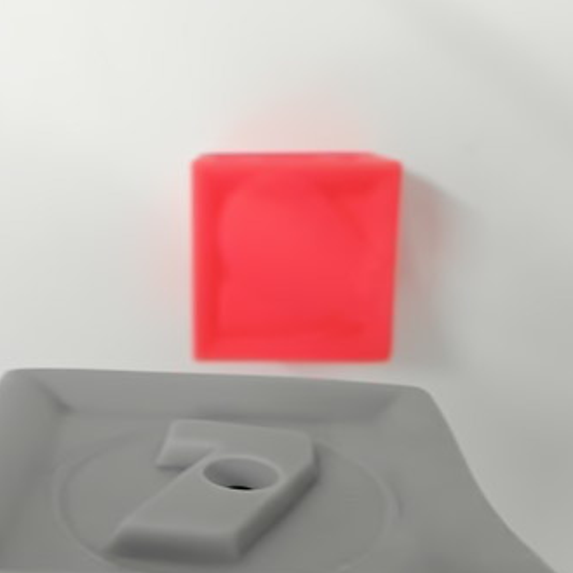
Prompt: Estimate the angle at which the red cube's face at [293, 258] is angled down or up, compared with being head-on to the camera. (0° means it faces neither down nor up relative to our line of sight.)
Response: 12 degrees down.

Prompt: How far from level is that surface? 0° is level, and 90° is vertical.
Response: 3 degrees.

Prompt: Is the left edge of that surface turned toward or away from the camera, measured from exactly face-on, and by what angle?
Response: 3 degrees toward the camera.

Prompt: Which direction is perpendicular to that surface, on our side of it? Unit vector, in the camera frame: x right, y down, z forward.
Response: x=0.05, y=0.23, z=-0.97

